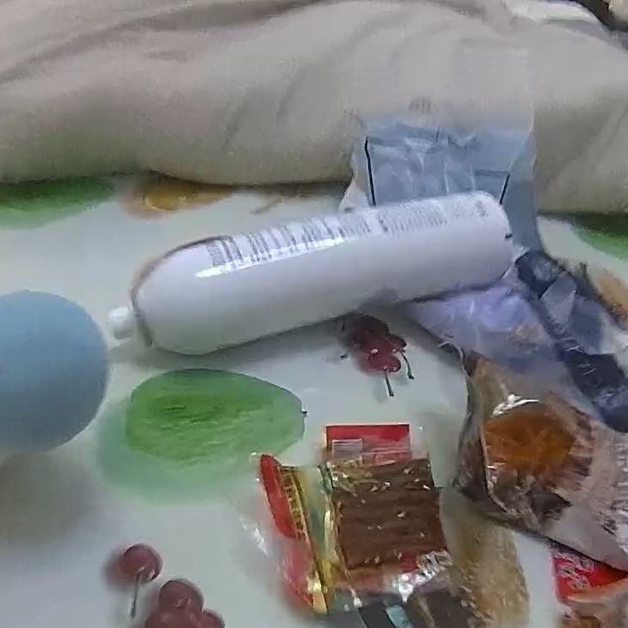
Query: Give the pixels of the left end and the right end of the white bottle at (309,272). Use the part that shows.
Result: (112,330) and (510,231)
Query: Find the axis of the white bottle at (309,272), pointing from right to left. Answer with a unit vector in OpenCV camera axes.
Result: (-0.93, 0.25, -0.26)
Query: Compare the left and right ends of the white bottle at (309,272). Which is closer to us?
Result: left
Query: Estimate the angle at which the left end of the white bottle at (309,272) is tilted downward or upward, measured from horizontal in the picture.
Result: 14° down
